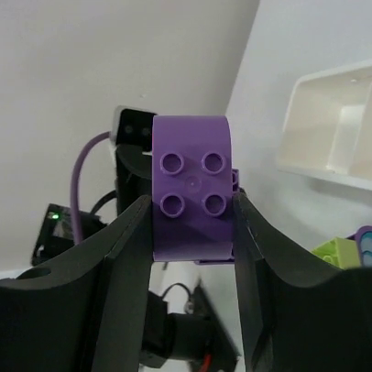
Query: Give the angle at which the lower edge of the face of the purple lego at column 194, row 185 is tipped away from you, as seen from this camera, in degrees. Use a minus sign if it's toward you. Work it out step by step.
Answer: Normal (right, down, forward): x=-0.03, y=-0.12, z=-0.99
Result: -7
